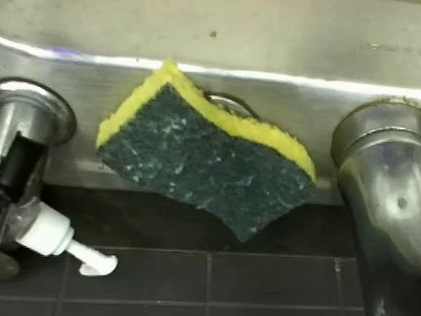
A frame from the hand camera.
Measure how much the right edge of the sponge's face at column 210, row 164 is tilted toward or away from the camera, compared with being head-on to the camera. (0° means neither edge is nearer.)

7° toward

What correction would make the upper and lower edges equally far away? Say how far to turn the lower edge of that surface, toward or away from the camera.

turn it 46° toward the camera

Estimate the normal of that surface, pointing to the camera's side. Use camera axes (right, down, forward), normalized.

[-0.08, 0.71, -0.70]

